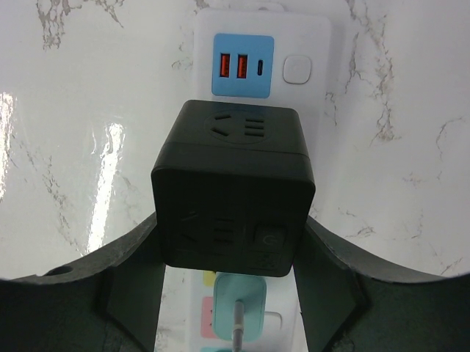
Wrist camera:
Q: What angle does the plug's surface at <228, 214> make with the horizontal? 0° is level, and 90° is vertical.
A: 19 deg
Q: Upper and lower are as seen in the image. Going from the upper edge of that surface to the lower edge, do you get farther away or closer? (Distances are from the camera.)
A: Farther away
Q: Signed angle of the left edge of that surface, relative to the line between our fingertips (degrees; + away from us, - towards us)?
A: 5
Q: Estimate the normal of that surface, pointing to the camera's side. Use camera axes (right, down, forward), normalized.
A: (-0.07, 0.52, -0.85)
